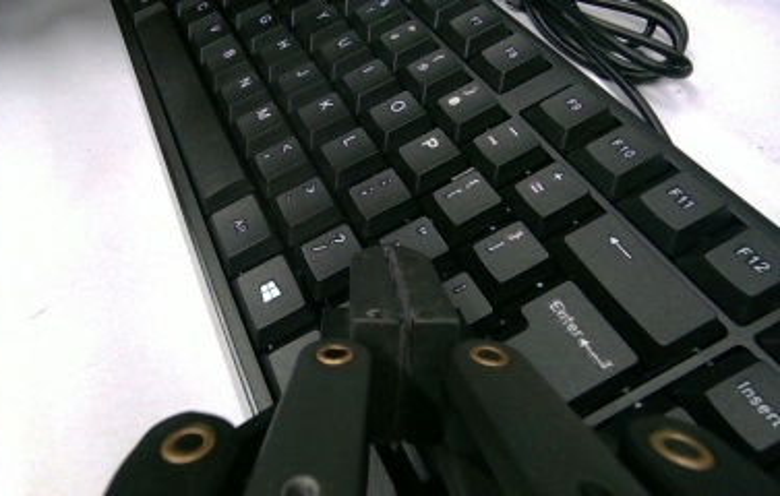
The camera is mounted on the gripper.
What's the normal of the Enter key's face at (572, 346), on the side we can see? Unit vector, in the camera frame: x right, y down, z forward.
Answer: x=-0.11, y=-0.46, z=-0.88
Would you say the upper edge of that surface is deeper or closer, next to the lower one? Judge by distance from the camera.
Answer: deeper
